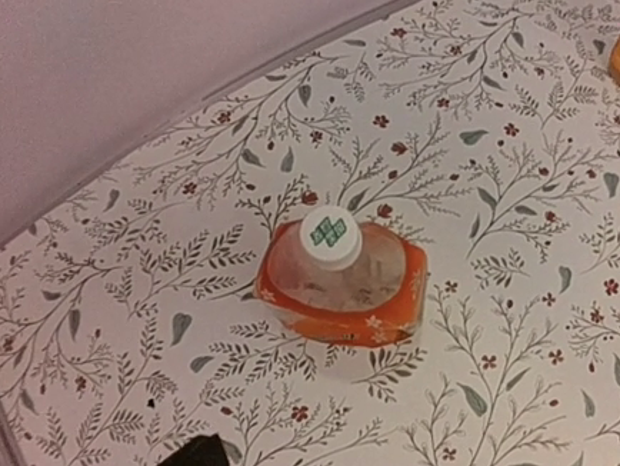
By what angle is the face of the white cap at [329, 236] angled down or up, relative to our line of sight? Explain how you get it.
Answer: Normal (right, down, forward): x=-0.10, y=-0.27, z=-0.96
Result: 15° up
